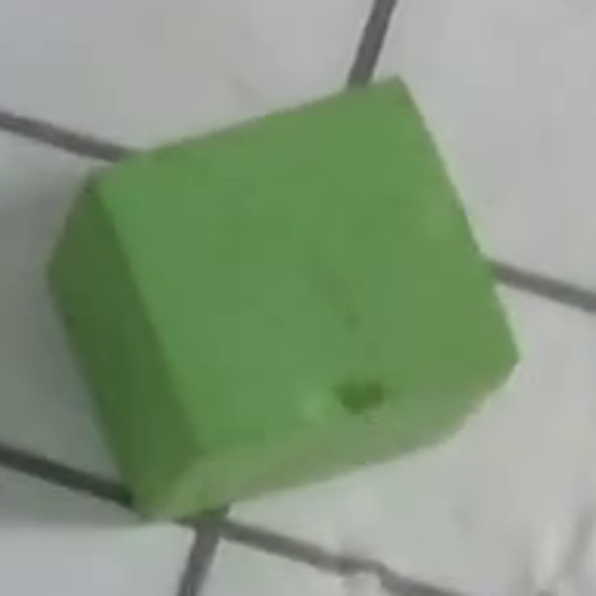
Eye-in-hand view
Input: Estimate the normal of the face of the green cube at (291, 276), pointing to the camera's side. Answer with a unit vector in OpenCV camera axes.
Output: (0.21, -0.29, -0.94)
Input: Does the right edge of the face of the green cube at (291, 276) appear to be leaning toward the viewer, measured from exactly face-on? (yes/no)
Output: no
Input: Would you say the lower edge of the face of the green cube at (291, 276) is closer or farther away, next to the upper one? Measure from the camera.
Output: closer
